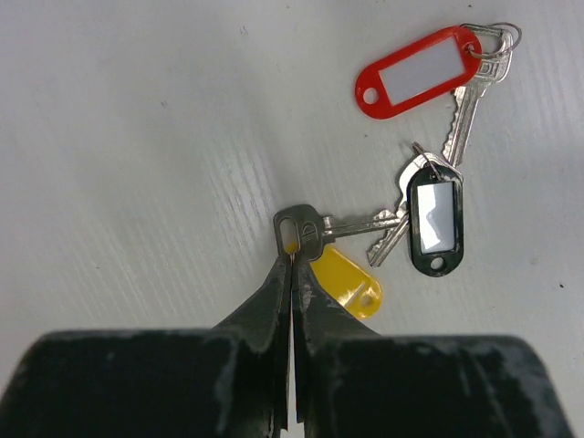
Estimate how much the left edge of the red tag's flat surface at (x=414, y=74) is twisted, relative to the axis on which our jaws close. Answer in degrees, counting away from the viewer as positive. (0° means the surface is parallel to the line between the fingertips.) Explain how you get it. Normal (right, down, forward): (-0.11, 0.25, -0.96)
Line between the fingertips: (1.00, -0.01, -0.01)
Result: 6
